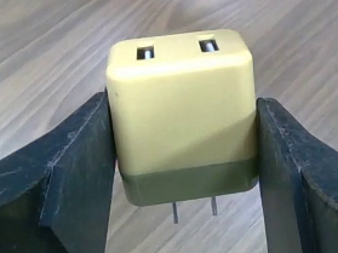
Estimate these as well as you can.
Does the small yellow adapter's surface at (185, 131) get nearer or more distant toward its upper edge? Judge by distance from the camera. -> nearer
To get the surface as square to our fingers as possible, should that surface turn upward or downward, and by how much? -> turn it downward by 33 degrees
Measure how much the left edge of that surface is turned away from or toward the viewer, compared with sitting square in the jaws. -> toward the viewer by 8 degrees
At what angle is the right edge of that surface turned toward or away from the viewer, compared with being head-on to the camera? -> away from the viewer by 6 degrees
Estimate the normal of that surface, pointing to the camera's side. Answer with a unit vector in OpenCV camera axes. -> [0.06, 0.44, -0.89]
